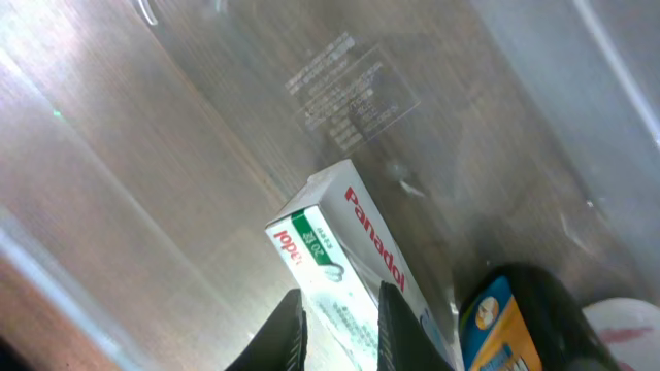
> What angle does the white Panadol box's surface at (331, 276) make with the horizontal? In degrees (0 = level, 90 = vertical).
2 deg
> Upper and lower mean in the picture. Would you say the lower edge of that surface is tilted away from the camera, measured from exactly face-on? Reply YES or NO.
YES
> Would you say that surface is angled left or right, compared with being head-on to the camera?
left
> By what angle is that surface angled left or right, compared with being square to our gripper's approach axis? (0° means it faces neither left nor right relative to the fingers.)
11 deg left
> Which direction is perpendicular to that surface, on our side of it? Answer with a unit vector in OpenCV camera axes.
(-0.20, 0.29, -0.94)
